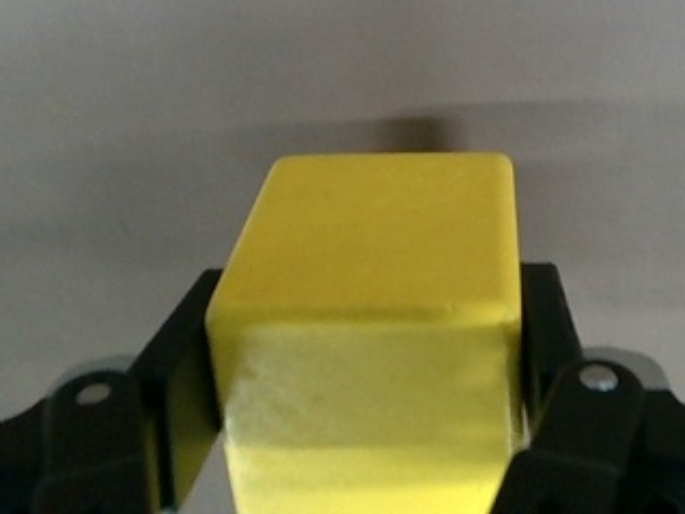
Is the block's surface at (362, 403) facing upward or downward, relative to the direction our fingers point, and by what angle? downward by 7°
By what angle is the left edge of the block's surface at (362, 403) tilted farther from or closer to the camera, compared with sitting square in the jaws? farther from the camera by 4°
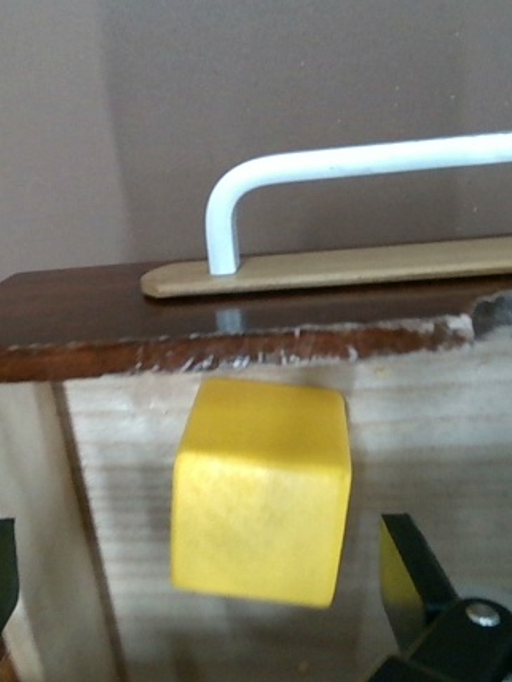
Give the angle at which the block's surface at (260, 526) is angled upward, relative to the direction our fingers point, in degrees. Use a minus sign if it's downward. -12
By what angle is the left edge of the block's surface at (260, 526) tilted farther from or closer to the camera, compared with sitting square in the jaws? farther from the camera by 8°
